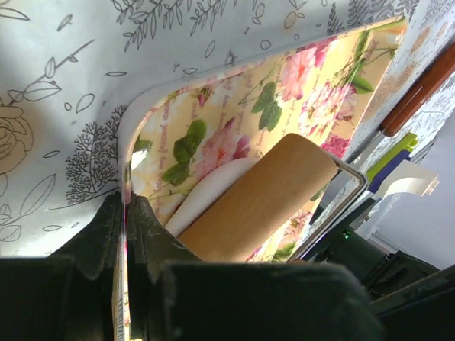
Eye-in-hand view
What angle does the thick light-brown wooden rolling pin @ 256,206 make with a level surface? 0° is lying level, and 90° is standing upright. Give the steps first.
Ends: right 321,148; left 196,259
Axis, left to right (right, down, forward): [0.72, -0.68, 0.13]
Up: [0.72, 0.52, -0.46]
Result: 6 degrees.
